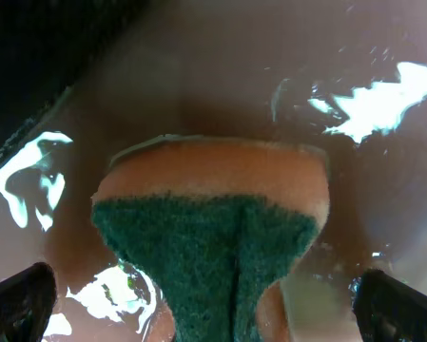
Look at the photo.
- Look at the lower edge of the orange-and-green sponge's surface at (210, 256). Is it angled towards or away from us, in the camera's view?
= away from us
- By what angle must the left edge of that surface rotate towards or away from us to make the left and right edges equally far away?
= turn it 4° towards us
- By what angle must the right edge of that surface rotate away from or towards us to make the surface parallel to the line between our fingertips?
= turn it 5° away from us
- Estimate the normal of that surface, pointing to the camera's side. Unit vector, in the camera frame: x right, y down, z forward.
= [-0.06, 0.24, -0.97]
